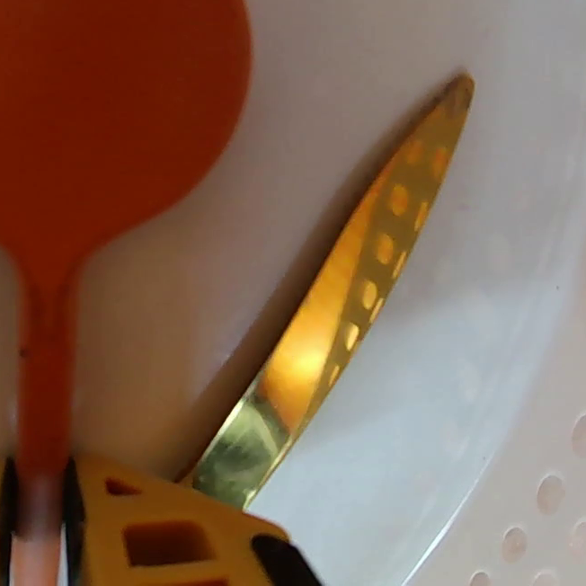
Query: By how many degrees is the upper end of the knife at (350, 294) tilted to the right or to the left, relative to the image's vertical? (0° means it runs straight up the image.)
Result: right by 30°
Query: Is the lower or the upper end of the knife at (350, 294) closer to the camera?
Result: upper
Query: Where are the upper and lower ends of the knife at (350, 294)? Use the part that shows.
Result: (455, 68) and (206, 500)
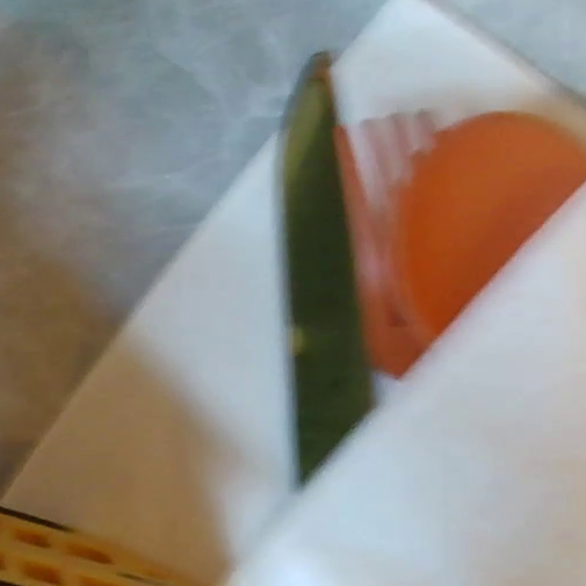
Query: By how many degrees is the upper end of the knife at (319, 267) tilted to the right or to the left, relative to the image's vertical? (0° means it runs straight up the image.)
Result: left by 4°
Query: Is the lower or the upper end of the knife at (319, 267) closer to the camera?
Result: lower
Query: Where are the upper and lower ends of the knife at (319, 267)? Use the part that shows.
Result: (301, 53) and (332, 485)
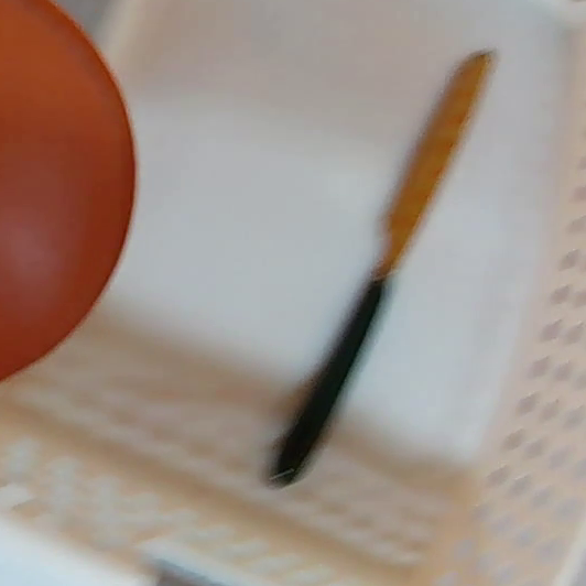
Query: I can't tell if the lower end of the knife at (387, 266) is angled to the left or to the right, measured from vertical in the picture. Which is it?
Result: left
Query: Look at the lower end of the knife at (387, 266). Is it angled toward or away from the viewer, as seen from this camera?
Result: toward
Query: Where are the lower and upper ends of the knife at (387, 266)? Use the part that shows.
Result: (271, 484) and (469, 40)
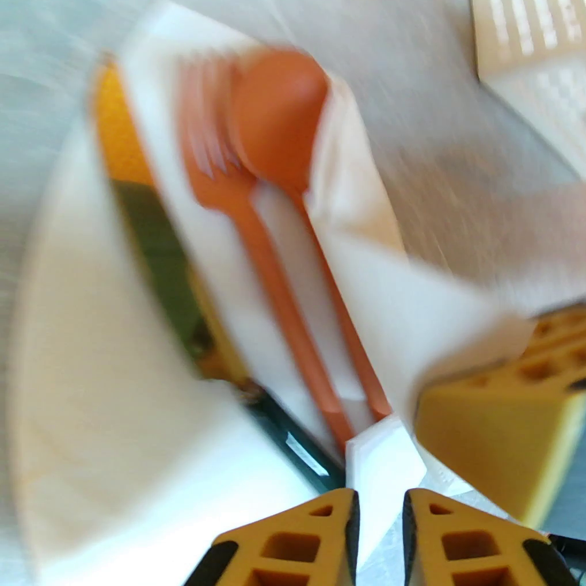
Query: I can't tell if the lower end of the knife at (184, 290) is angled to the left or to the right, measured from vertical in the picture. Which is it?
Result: right
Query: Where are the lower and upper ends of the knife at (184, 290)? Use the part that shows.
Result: (330, 497) and (88, 70)
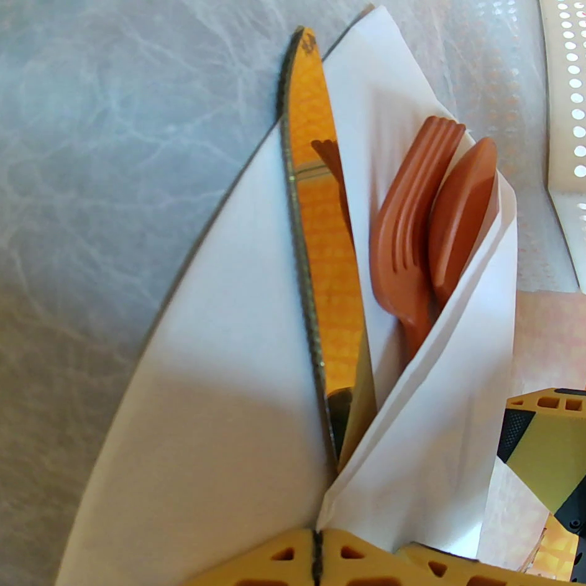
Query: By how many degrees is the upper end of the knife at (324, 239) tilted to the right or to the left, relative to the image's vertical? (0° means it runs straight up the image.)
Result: left by 8°
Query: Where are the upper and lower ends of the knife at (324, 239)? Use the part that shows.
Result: (292, 28) and (351, 459)
